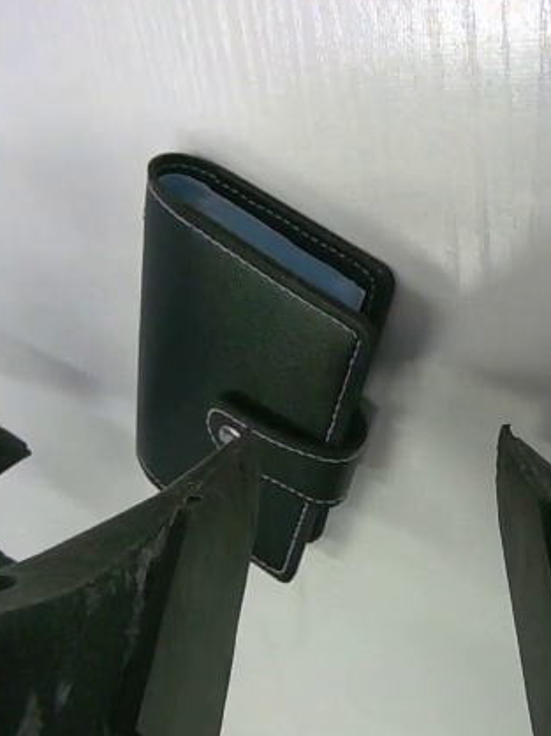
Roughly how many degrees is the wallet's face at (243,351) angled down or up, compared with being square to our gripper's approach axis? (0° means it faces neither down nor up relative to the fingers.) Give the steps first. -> Normal (right, down, forward): x=-0.67, y=0.40, z=-0.62
Fingers: x=0.11, y=-0.77, z=0.63
Result: 22° up.
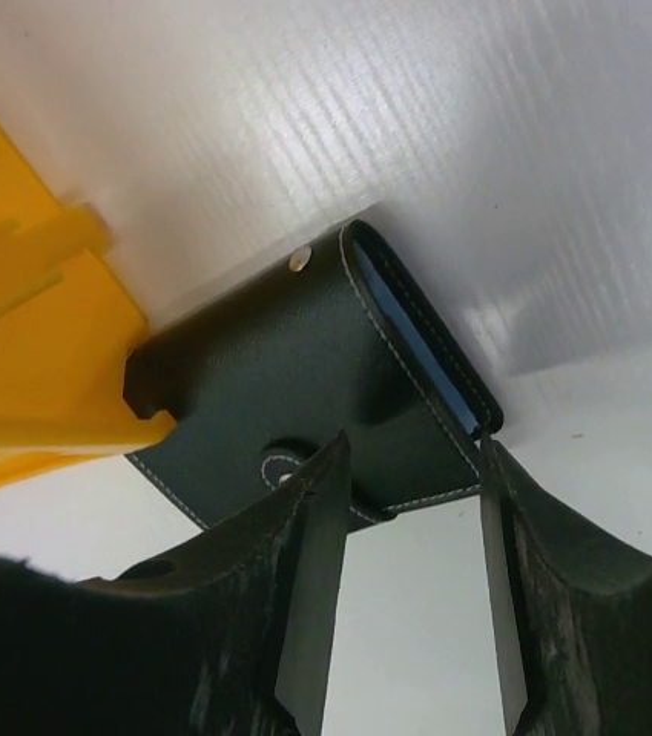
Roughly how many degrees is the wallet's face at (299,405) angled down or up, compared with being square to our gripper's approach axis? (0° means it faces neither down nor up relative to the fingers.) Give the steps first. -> Normal (right, down, forward): x=-0.34, y=0.55, z=-0.77
Fingers: x=0.11, y=-0.76, z=0.64
Result: 16° up.
